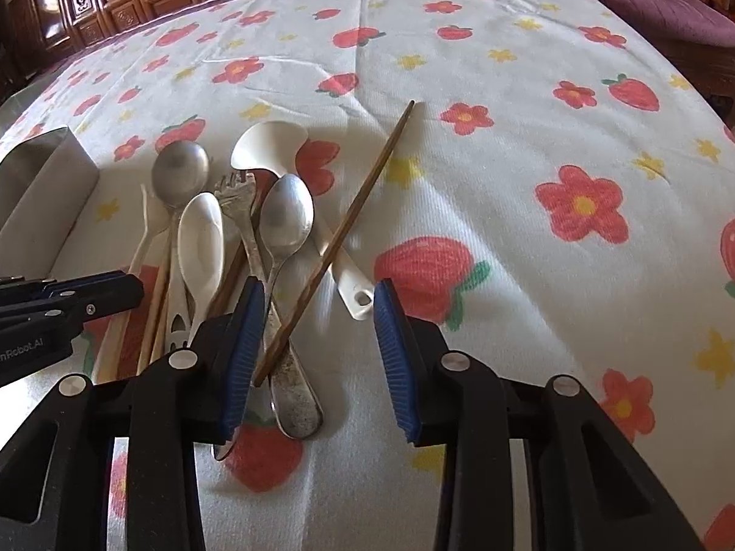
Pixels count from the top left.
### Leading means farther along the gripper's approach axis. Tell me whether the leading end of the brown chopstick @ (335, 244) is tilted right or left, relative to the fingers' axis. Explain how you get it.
Ends: upper (413, 100); lower (254, 384)
Axis, lower to upper (right, down, forward): [0.39, -0.81, 0.45]
Fingers: [-0.12, -0.45, 0.88]
Result: right

